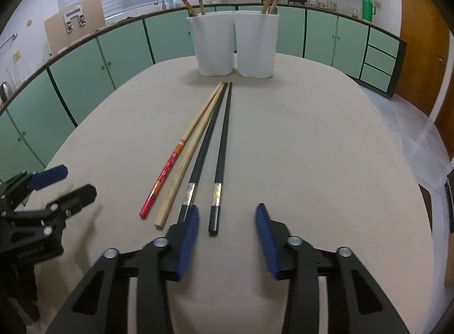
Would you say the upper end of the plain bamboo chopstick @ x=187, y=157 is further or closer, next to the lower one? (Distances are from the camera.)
Further.
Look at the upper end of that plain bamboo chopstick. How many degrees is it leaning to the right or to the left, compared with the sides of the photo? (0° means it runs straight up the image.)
To the right by 24°.
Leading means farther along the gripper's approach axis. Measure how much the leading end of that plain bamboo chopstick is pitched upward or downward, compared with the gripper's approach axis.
Upward by 36°.
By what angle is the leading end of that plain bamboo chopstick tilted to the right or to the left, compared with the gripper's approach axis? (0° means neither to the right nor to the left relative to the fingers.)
To the right by 14°.
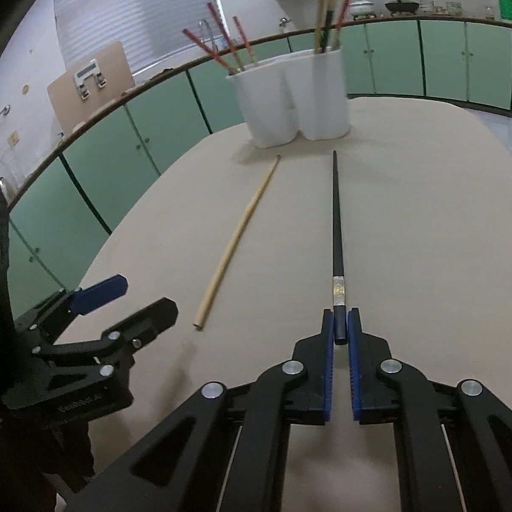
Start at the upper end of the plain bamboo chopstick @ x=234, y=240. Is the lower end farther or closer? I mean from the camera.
Closer.
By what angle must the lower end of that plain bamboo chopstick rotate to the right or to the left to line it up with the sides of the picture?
Turn it to the right by 26°.
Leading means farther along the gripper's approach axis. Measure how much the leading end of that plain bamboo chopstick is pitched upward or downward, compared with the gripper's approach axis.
Upward by 33°.
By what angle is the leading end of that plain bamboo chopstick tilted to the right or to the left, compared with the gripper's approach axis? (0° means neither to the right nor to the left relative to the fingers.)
To the right by 7°.
